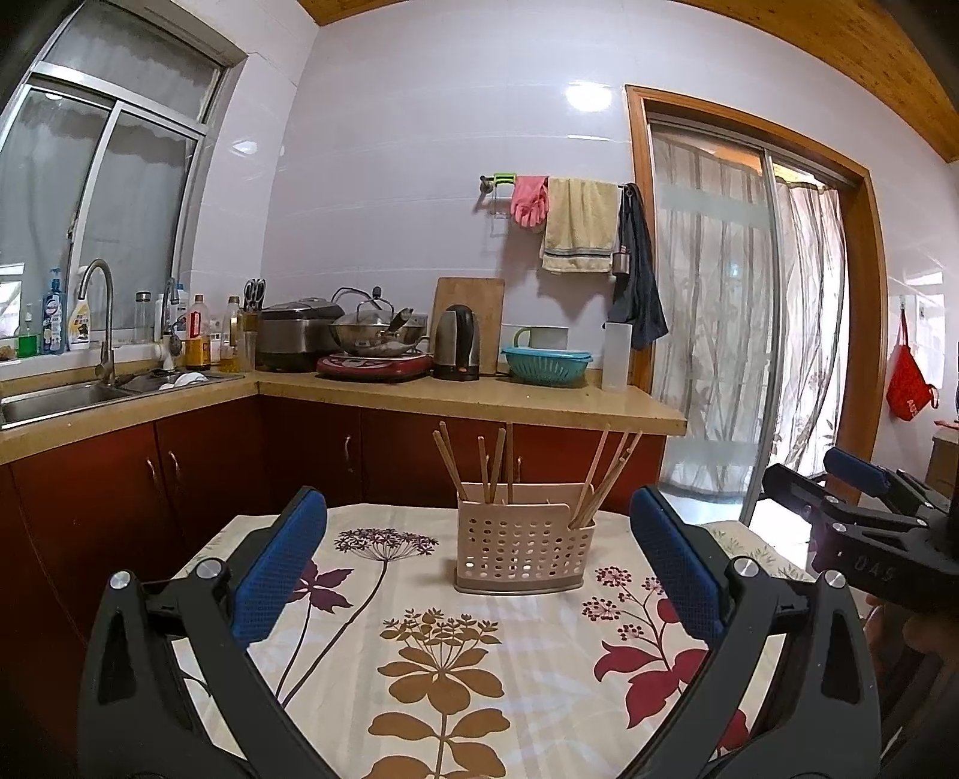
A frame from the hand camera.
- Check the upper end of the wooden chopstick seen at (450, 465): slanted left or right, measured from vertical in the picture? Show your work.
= Ends: upper (435, 430); lower (465, 500)
Result: Left
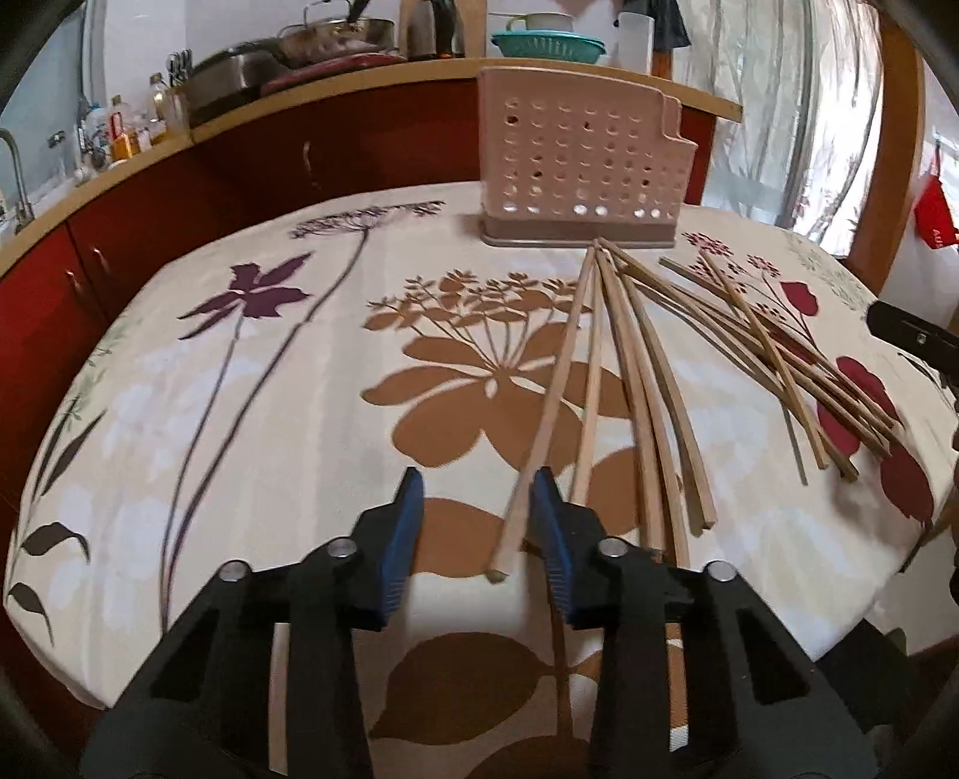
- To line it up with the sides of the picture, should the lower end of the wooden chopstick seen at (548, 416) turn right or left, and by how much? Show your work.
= Ends: lower (493, 581); upper (591, 246)
Result: Turn it 16 deg right
